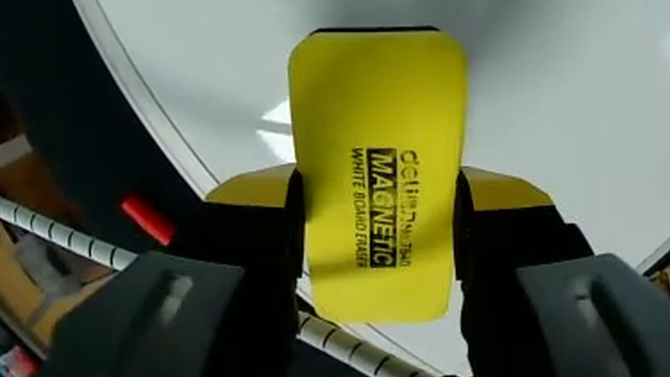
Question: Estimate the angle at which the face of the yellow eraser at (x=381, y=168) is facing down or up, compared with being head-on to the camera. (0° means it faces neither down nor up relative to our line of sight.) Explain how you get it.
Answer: Normal (right, down, forward): x=-0.13, y=0.47, z=-0.87
Result: 25 deg down

